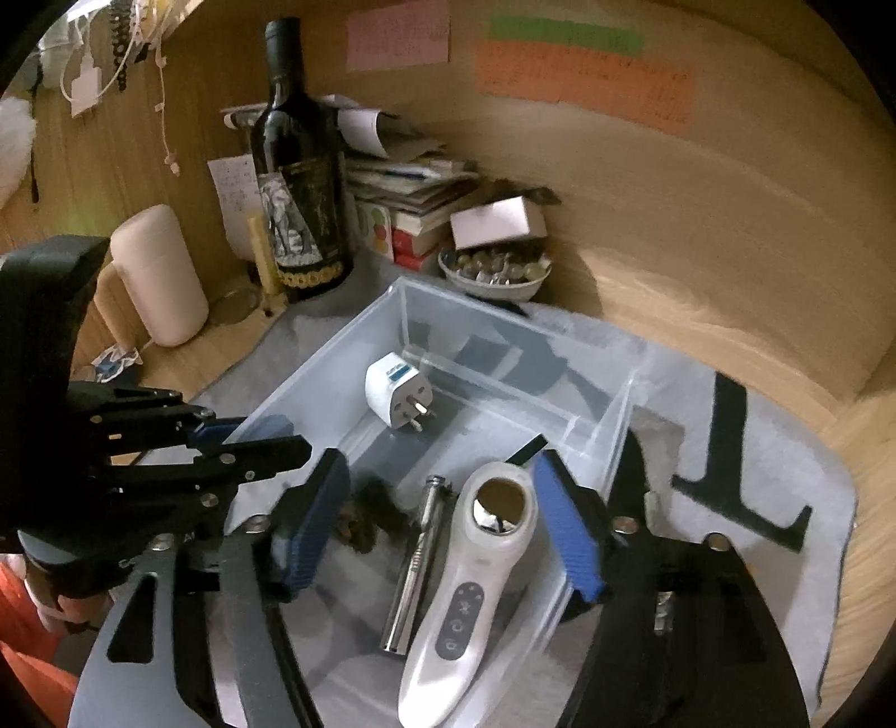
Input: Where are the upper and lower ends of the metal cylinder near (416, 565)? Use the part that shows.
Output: (442, 476) and (390, 653)
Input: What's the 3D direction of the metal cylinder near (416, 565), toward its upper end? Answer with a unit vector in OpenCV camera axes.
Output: [0.22, -0.71, 0.67]
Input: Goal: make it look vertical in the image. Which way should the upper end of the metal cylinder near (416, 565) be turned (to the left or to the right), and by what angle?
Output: turn it left by 16°
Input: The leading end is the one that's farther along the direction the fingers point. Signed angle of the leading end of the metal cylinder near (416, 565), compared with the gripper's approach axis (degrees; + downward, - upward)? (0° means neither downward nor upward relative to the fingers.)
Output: -33
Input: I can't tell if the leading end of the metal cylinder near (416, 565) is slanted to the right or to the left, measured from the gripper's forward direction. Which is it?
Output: right
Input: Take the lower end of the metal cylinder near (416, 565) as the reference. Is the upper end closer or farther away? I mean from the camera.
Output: farther away
